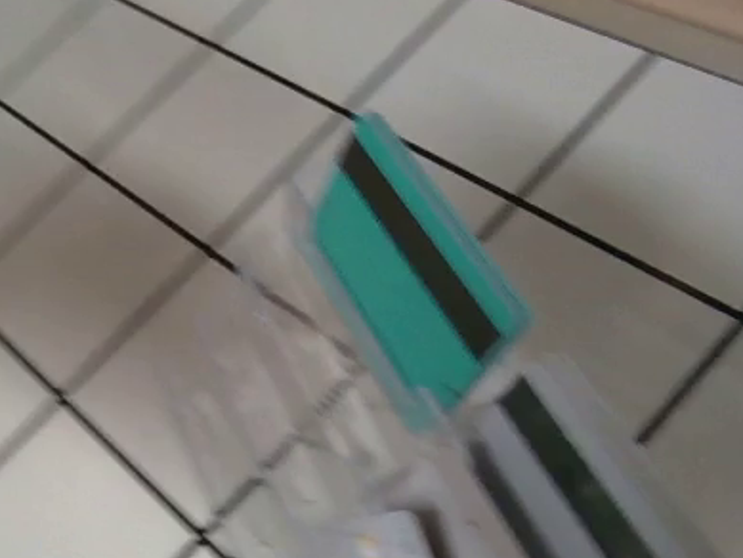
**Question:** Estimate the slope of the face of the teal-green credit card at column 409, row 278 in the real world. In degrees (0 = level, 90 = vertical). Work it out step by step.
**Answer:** Normal (right, down, forward): (-0.73, 0.02, -0.69)
Up: (-0.09, -0.54, -0.84)
Result: 51 degrees.

